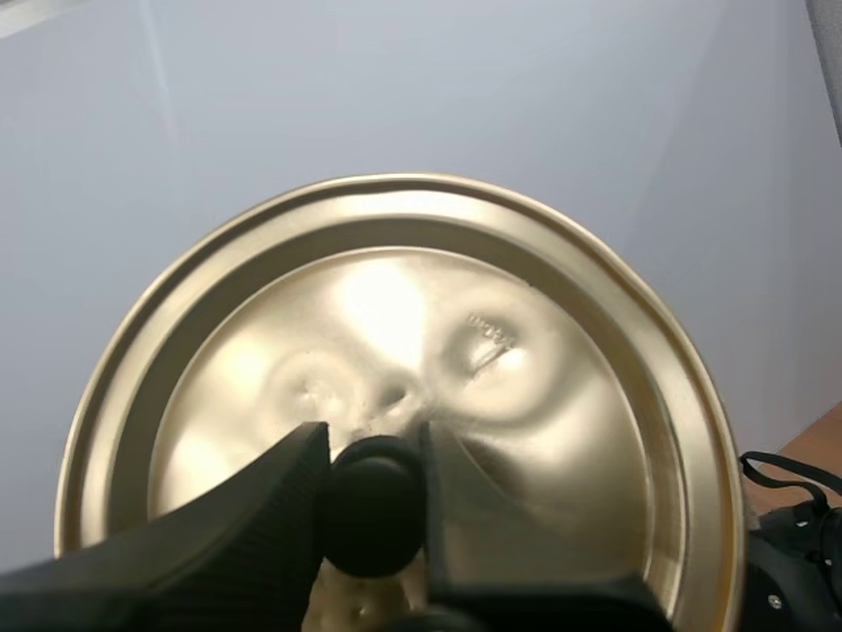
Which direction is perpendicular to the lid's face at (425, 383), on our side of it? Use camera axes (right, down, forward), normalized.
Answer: (-0.11, -0.16, -0.98)
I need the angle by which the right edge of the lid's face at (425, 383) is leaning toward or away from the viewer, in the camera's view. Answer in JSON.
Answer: {"direction": "toward", "degrees": 6}
